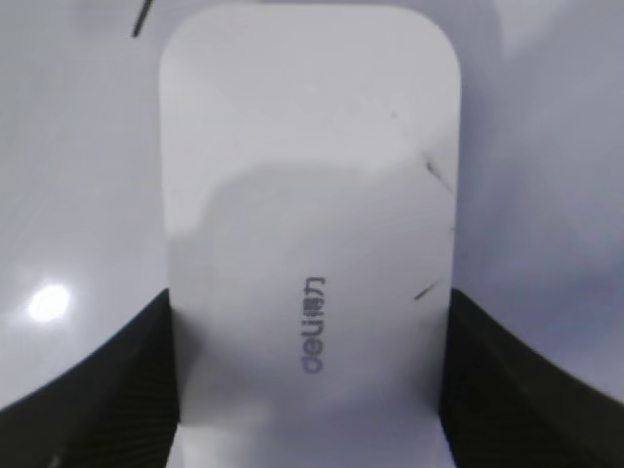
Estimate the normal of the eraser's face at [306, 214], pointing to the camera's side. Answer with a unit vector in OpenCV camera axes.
(0.00, 0.23, -0.97)
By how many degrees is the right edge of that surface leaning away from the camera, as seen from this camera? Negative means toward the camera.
0
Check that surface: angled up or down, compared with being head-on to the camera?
down
